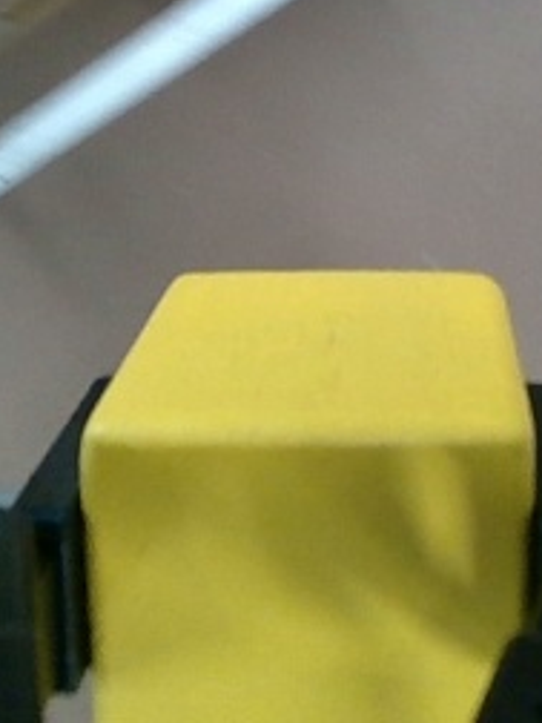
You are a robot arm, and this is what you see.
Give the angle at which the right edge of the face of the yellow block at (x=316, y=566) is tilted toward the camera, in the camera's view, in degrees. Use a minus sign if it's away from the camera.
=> 4
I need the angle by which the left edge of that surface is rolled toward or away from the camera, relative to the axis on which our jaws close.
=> 0°
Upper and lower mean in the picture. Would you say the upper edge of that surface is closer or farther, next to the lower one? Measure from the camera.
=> closer
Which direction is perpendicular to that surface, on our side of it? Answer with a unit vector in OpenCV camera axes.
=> x=-0.10, y=0.37, z=-0.92
